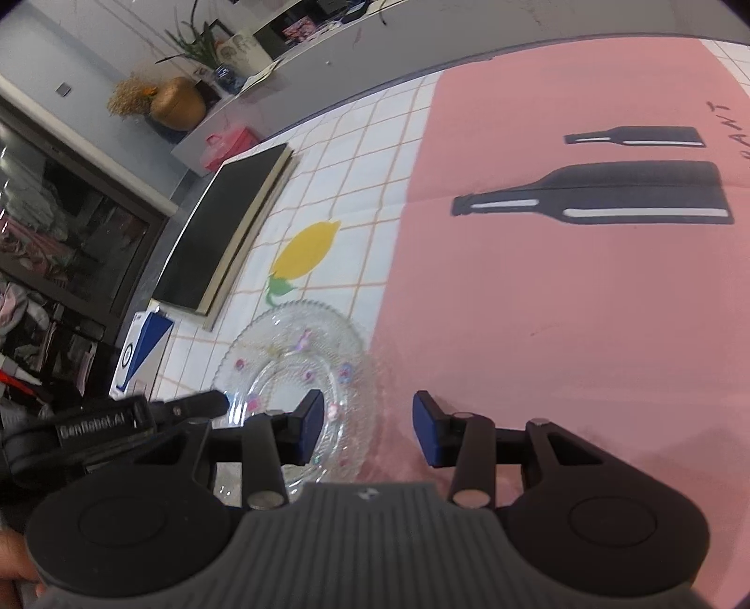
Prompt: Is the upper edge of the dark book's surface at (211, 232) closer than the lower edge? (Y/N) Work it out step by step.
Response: Normal (right, down, forward): x=-0.47, y=-0.42, z=-0.78
Result: N

